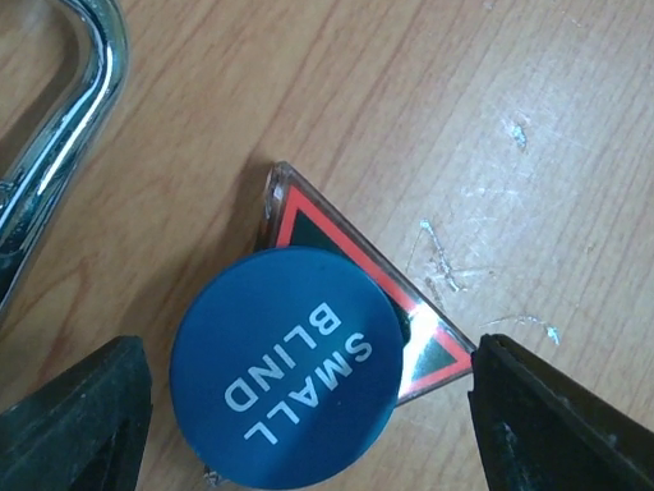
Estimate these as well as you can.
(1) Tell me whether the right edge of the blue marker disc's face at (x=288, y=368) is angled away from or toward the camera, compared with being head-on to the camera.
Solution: Away
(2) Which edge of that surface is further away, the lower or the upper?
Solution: Lower
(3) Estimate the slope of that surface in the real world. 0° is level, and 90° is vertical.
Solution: 2 degrees
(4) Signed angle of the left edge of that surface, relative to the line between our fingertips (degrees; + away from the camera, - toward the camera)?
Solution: -14
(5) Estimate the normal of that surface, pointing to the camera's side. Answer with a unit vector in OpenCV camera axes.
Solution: x=0.27, y=0.11, z=-0.96
